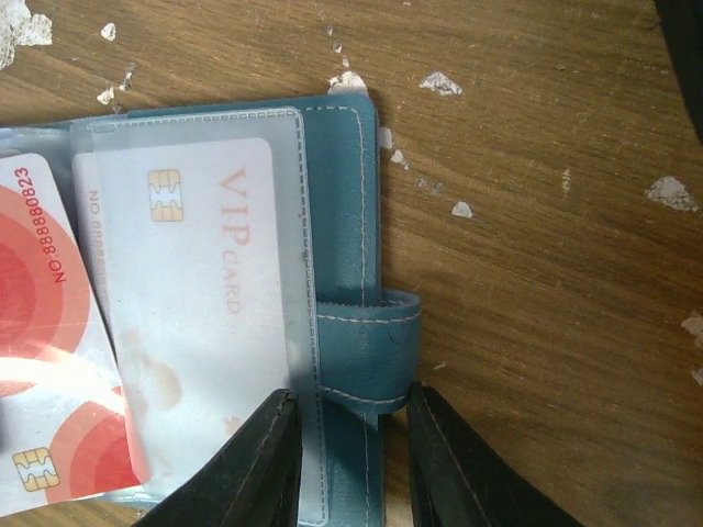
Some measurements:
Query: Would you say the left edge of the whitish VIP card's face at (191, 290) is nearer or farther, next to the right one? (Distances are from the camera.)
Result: Farther.
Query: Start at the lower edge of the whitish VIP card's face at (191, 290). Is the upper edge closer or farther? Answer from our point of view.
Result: Closer.
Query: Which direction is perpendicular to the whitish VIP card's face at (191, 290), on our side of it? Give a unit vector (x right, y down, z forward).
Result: x=-0.27, y=0.17, z=-0.95
